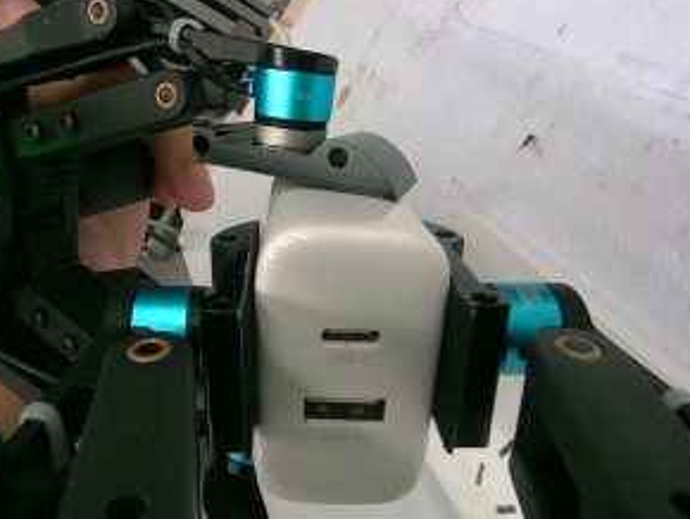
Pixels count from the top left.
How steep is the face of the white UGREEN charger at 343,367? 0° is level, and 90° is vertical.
65 degrees
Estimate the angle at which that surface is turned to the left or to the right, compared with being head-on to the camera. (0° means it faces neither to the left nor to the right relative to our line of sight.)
to the right by 7 degrees
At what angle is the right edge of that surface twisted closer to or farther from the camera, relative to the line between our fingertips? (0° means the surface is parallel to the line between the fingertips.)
0 degrees
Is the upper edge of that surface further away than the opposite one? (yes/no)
no
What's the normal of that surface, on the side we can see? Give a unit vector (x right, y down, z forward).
(0.12, 0.33, -0.94)
